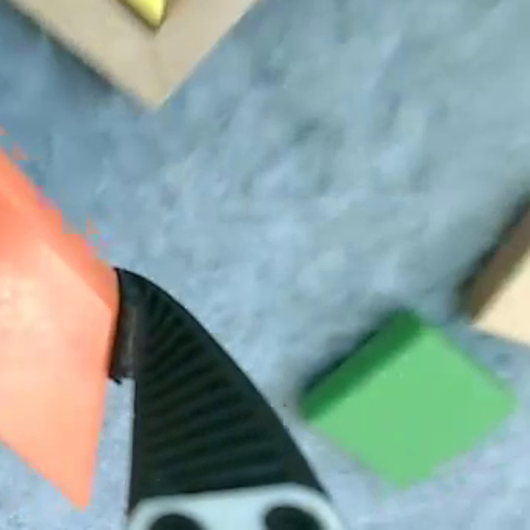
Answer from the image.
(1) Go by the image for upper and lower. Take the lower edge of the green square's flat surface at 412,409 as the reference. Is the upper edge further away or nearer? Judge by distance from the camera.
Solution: nearer
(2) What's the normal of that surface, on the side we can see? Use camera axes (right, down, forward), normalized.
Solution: [0.26, 0.52, -0.82]
